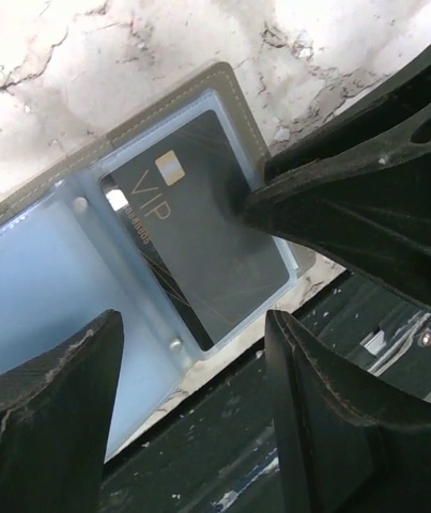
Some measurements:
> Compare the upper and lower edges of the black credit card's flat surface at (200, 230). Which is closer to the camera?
Upper.
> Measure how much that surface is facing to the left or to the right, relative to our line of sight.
Right by 31°.
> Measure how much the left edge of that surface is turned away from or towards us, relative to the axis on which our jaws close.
Towards by 32°.
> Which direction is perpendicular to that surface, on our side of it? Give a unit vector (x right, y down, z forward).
(0.53, 0.20, -0.82)
